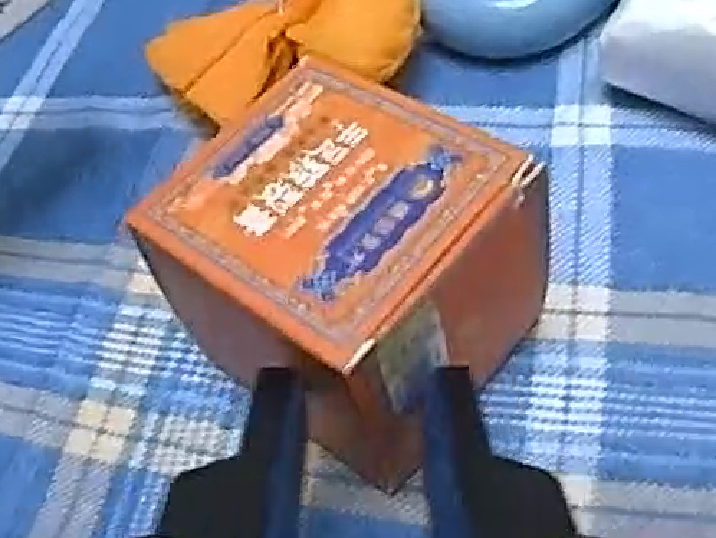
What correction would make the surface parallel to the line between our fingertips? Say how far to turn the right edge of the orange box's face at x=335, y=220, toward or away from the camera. turn it away from the camera by 10°
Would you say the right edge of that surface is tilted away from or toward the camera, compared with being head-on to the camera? toward the camera
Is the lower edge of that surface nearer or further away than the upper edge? nearer
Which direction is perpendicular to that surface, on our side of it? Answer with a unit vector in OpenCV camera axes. x=-0.17, y=-0.55, z=-0.82
